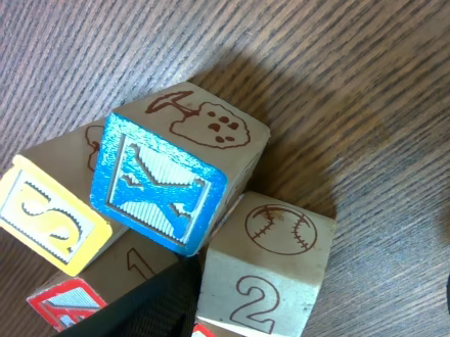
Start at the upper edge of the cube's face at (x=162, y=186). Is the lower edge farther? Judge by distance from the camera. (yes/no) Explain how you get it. Normal (right, down, forward): (-0.42, 0.45, -0.79)
Result: Yes.
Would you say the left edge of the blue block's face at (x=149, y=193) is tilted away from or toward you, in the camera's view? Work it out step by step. Normal (right, down, forward): (-0.41, 0.45, -0.79)
Result: Away from me.
